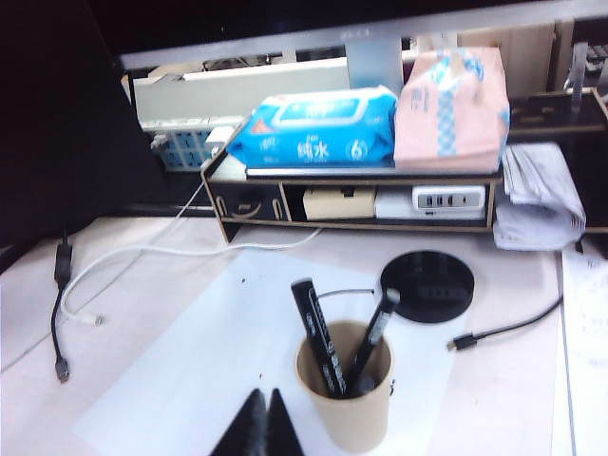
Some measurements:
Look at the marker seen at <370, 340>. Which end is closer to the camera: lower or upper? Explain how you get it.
Ends: lower <344, 393>; upper <394, 289>
Axis, upper to lower (right, down, forward): x=-0.31, y=0.86, z=0.40
Result: upper
